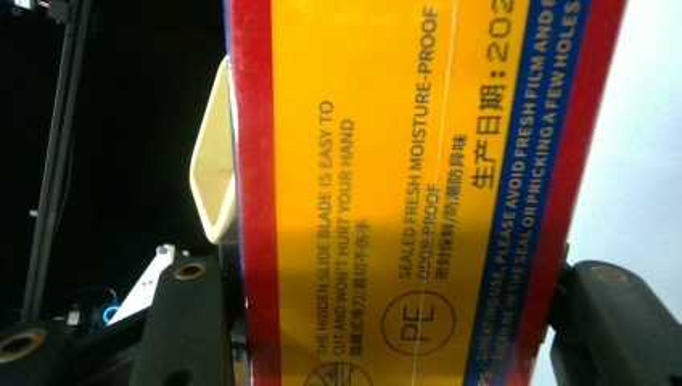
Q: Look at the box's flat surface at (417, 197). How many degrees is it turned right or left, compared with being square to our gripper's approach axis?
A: 1° left
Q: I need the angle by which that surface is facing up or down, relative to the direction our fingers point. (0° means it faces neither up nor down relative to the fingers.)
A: 1° down
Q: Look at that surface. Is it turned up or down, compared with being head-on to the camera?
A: down
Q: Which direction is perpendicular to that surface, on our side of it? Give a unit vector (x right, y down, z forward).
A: (-0.01, 0.33, -0.95)
